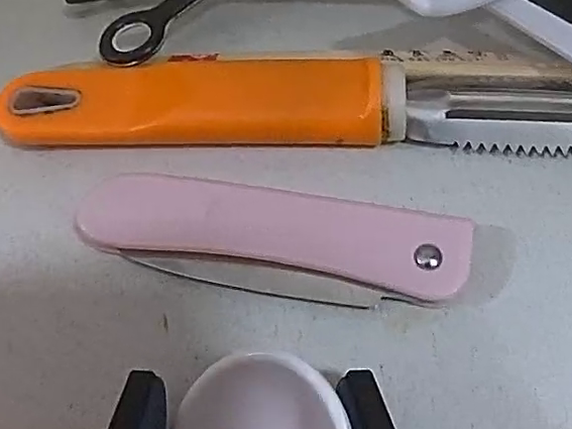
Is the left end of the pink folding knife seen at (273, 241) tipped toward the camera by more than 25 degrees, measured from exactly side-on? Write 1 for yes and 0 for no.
0
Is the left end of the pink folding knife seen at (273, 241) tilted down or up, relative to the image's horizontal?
Up
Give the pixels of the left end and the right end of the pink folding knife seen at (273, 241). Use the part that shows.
(76, 208) and (471, 273)
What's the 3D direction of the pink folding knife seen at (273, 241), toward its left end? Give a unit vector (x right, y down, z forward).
x=-0.97, y=-0.15, z=0.20
